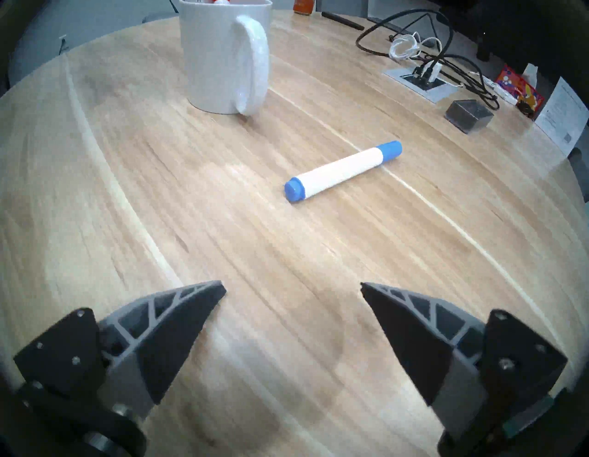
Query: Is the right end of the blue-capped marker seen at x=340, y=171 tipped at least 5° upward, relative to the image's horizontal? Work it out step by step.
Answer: Ends: right x=401, y=145; left x=285, y=194
Result: yes
